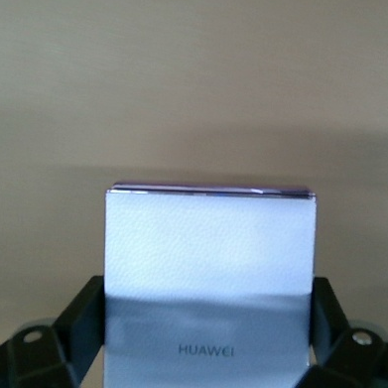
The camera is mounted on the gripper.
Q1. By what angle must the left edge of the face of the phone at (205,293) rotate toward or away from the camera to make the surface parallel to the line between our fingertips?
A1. Turn it toward the camera by 1°.

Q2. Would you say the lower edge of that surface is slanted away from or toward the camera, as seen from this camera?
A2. Away.

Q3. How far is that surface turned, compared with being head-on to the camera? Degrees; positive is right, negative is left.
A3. -5

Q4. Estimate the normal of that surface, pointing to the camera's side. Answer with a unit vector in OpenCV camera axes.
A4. (-0.12, 0.16, -0.98)

